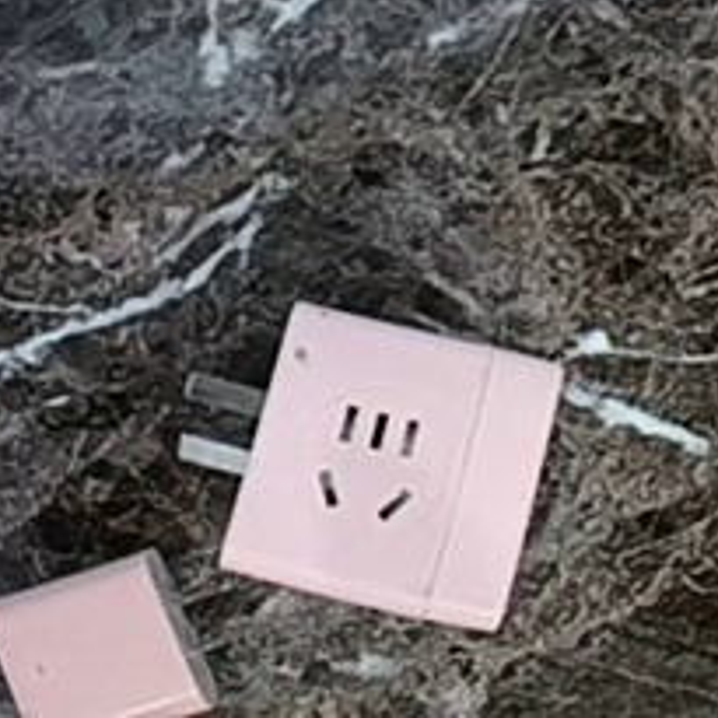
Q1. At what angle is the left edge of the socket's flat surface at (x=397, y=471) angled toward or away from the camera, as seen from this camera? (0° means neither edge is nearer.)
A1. toward by 2°

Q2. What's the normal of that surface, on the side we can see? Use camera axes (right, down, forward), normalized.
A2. [0.00, -0.10, -0.99]

